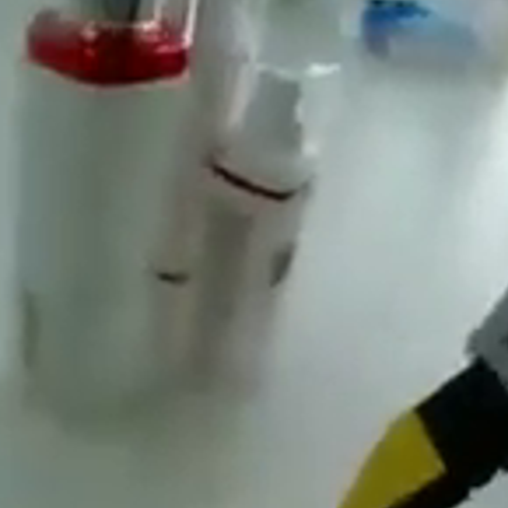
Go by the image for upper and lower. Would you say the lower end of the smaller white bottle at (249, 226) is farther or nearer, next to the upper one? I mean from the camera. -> farther
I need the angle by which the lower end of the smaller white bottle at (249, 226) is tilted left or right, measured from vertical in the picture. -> left by 12 deg
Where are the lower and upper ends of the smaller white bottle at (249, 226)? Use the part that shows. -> (215, 382) and (281, 71)
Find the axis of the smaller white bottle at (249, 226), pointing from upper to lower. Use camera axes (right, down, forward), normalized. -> [-0.20, 0.87, 0.46]
